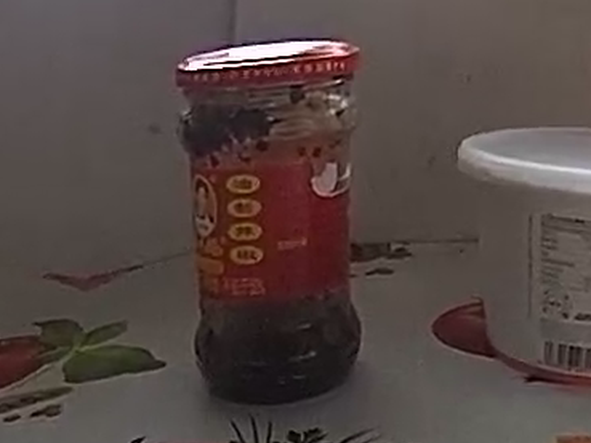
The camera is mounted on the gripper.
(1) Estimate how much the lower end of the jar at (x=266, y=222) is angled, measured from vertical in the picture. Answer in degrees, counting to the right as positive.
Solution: 3
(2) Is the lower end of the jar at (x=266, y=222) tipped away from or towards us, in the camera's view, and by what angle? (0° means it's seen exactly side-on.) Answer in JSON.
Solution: {"direction": "away", "degrees": 15}
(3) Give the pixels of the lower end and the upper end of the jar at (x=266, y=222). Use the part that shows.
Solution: (x=280, y=402) and (x=259, y=43)
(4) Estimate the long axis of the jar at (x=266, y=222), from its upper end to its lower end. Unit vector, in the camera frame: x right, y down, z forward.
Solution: x=0.07, y=0.96, z=0.26
